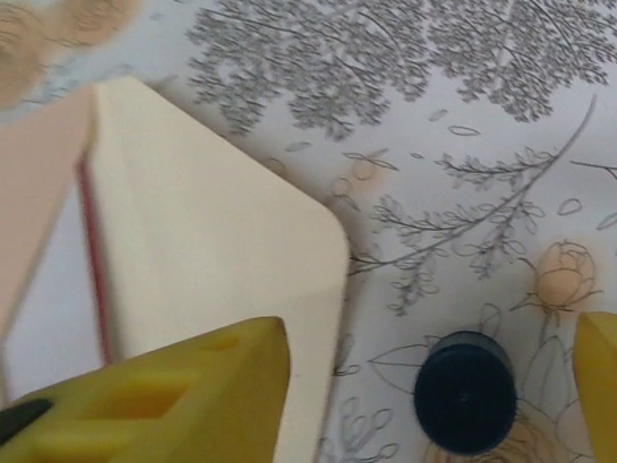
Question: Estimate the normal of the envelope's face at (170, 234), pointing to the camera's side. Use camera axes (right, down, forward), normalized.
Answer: [-0.32, -0.08, -0.94]

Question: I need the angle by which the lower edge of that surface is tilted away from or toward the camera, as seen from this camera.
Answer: Toward by 6°.

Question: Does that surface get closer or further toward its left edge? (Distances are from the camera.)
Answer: Further.

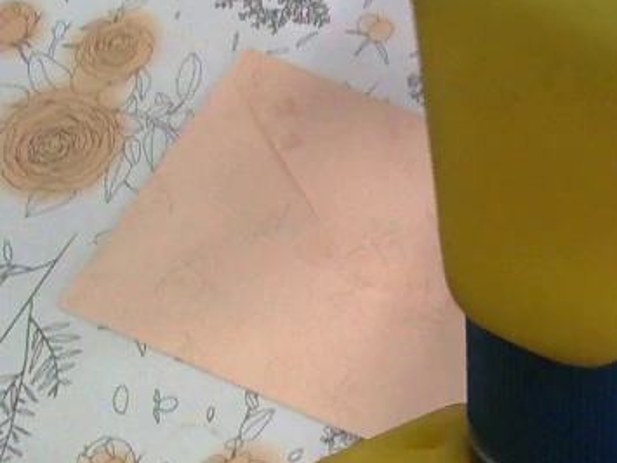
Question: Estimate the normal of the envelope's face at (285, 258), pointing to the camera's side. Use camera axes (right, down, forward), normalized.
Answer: [-0.21, -0.35, -0.91]

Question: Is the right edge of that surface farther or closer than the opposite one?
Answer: Closer.

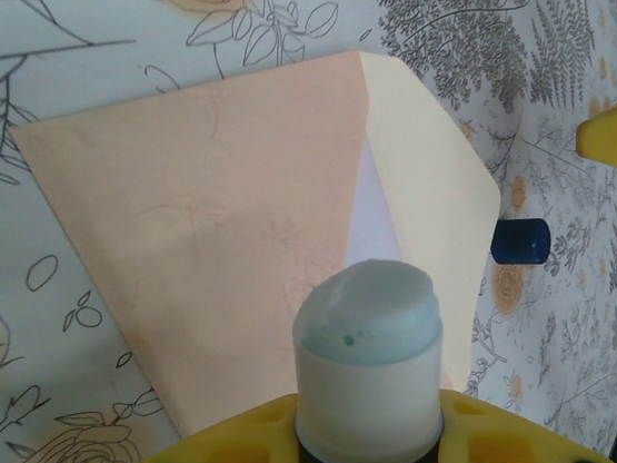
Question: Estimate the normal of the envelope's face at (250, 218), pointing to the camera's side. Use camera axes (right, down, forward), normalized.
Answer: [0.62, -0.04, -0.78]

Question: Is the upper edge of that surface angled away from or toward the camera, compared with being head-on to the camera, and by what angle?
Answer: Away by 4°.

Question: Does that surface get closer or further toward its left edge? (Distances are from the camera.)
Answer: Closer.

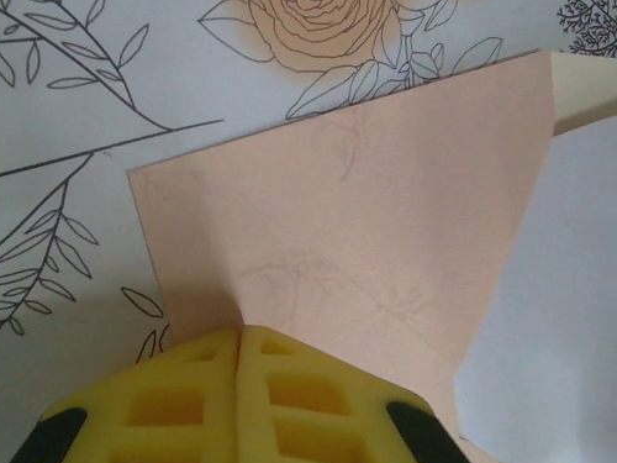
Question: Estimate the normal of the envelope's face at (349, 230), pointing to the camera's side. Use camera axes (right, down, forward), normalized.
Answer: [0.55, 0.17, -0.82]

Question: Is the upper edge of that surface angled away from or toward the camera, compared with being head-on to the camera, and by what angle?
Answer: Toward by 12°.

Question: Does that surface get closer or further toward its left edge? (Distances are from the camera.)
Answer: Closer.

